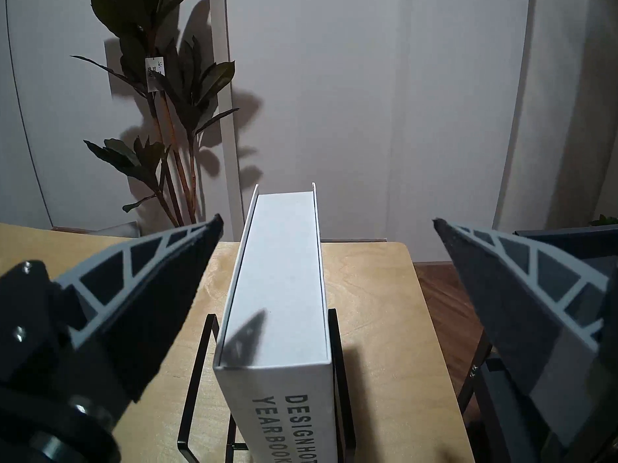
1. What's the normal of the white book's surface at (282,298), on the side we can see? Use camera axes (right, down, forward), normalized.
(-0.04, -0.84, -0.55)
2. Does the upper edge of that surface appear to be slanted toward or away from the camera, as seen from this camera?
Away from the camera
